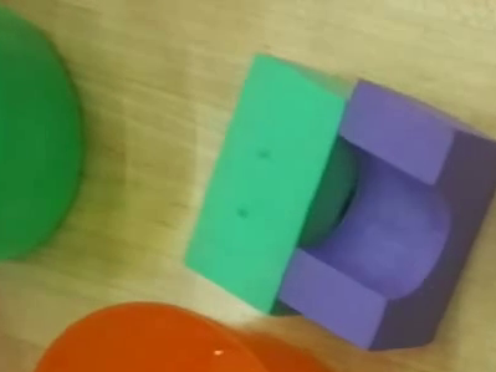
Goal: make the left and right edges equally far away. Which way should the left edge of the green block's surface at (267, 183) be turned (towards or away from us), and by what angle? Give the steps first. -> Normal (right, down, forward): [-0.63, -0.06, -0.78]
Result: Turn it towards us by 38°.
